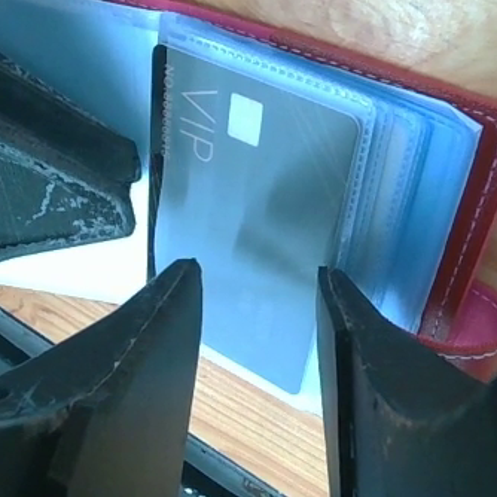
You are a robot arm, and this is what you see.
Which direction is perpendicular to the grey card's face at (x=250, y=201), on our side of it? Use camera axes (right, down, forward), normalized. [-0.52, 0.46, -0.72]
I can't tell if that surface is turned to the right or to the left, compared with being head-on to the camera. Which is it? left
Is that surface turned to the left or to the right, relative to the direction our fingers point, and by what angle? left by 31°
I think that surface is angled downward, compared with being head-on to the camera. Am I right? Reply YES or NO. YES
